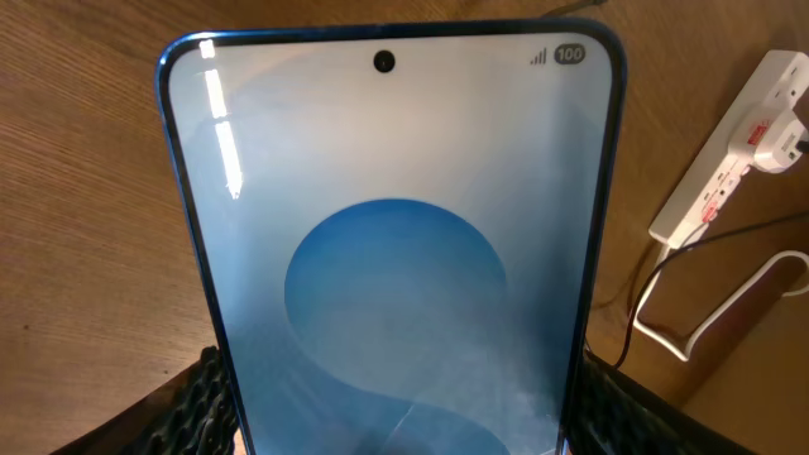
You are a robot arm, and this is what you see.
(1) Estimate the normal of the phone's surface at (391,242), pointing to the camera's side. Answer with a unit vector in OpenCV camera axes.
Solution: [-0.03, 0.36, -0.93]
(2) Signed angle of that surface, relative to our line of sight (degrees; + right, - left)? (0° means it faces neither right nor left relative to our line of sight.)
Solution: -4
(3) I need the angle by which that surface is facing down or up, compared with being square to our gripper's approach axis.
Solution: 5° up.
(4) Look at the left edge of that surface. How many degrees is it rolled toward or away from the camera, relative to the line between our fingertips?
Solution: 1° away.
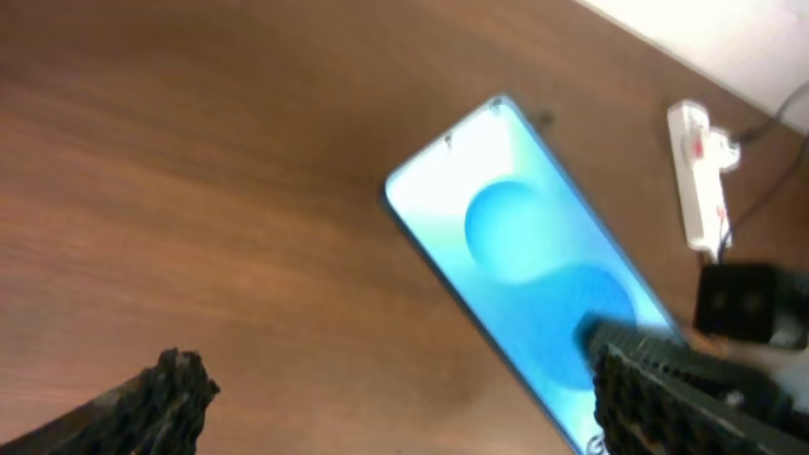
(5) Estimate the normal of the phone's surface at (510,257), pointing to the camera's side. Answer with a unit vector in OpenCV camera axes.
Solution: [0.17, -0.11, -0.98]
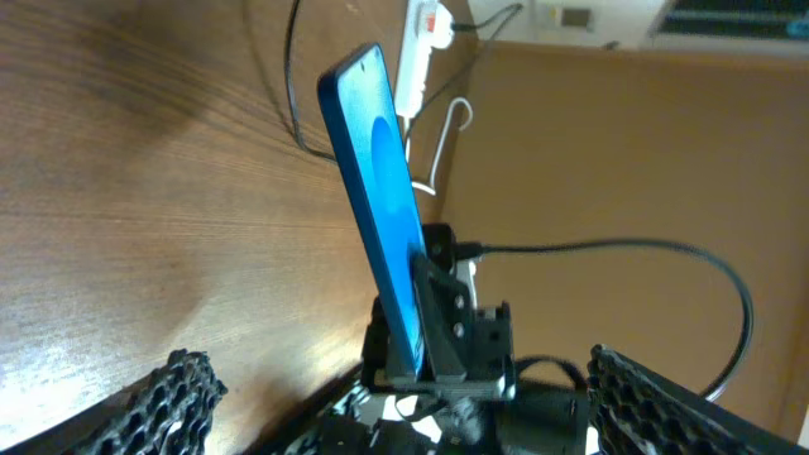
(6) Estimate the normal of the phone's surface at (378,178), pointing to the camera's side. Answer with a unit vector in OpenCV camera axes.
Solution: [0.96, -0.07, -0.26]
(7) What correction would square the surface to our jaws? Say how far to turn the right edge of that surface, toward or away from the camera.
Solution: Turn it 74° toward the camera.
